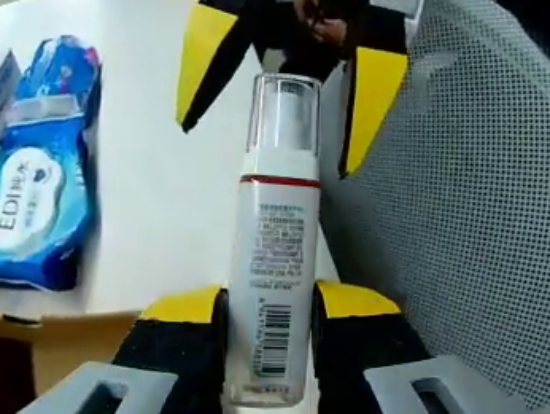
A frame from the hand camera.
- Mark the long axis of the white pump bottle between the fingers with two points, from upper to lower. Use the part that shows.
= column 288, row 74 and column 259, row 408
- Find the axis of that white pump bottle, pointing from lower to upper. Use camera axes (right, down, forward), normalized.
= (0.08, -0.98, 0.16)
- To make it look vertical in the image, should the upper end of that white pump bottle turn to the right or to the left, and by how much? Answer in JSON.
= {"turn": "left", "degrees": 5}
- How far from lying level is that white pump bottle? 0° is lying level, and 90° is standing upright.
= 21 degrees.
